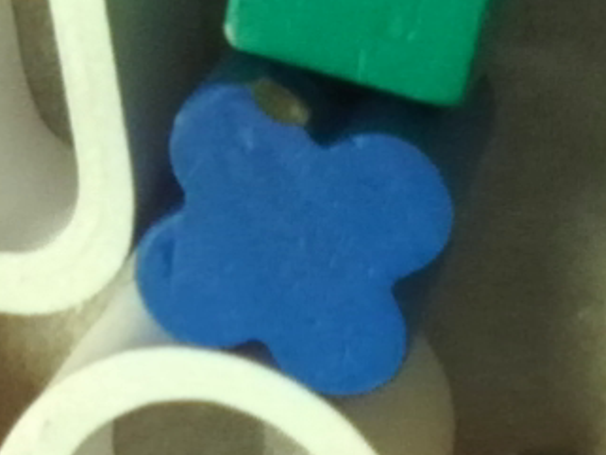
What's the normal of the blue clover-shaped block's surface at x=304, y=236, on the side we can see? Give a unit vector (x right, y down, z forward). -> (-0.23, 0.35, -0.91)
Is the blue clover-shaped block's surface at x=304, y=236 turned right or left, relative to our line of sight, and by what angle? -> left by 14 deg
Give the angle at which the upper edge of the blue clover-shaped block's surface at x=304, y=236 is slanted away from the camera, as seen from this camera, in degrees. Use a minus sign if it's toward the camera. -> -21
